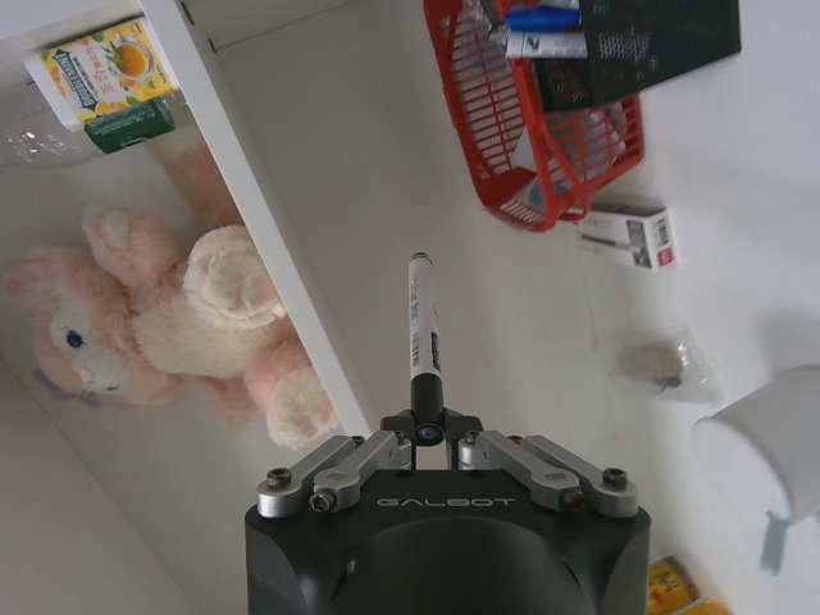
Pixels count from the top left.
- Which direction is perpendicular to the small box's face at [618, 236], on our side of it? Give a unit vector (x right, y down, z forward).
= (-0.91, 0.39, -0.12)
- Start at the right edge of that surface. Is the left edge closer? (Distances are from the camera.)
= No
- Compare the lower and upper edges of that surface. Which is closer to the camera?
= The upper edge
